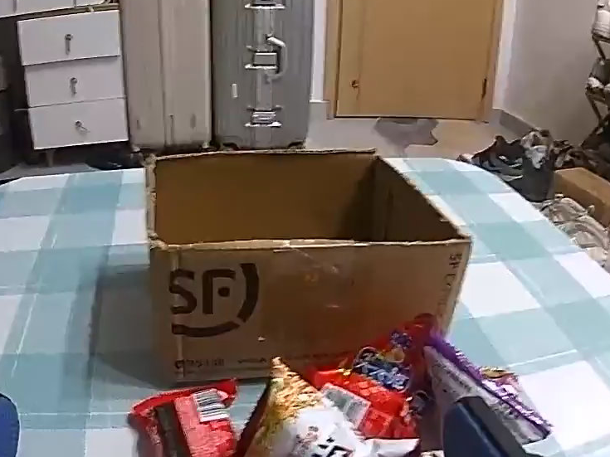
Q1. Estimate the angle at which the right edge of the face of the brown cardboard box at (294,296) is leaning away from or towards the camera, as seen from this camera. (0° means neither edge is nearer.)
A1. 12° away.

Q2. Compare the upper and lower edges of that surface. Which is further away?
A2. Lower.

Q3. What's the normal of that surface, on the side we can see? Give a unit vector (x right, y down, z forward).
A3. x=0.20, y=0.44, z=-0.87

